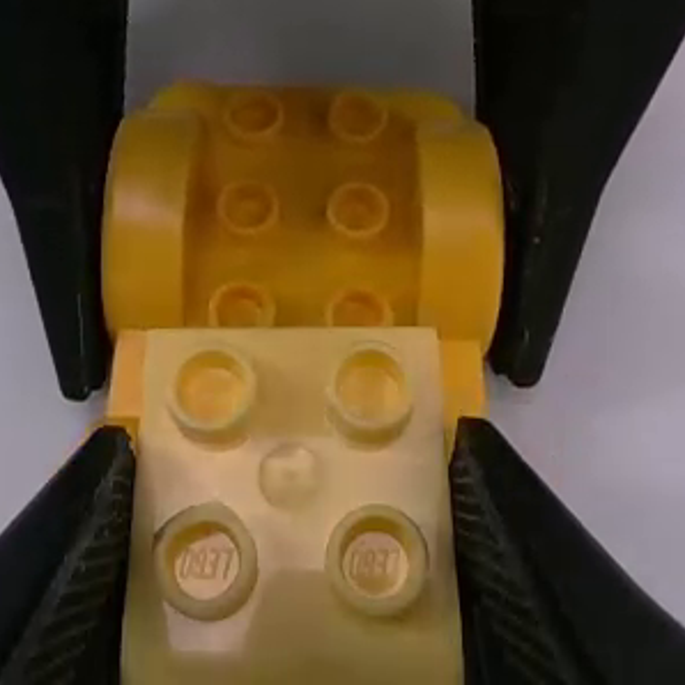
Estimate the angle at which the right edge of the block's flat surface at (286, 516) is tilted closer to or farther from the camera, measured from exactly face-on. Farther by 1°
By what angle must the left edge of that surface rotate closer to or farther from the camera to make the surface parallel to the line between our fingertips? Turn it farther from the camera by 2°
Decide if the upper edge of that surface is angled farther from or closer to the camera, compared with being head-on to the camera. Farther
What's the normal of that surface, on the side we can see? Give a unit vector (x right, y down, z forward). [0.07, -0.31, -0.95]
